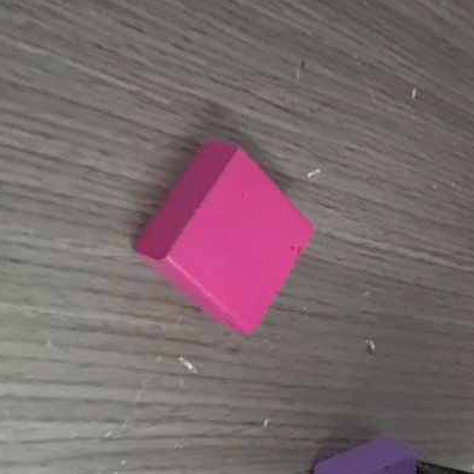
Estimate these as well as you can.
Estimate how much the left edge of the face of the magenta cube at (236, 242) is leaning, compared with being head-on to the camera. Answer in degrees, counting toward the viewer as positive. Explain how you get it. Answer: Normal (right, down, forward): [0.55, 0.12, -0.83]
Result: 33
